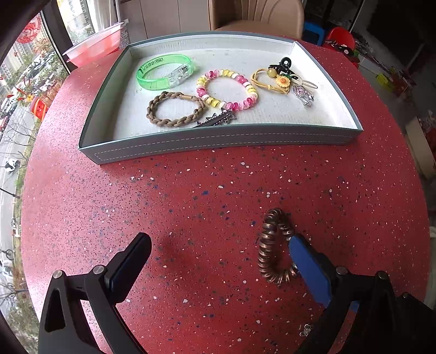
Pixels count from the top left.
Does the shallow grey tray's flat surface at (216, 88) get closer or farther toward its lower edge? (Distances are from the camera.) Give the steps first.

Normal (right, down, forward): [0.04, -0.35, -0.94]
Result: closer

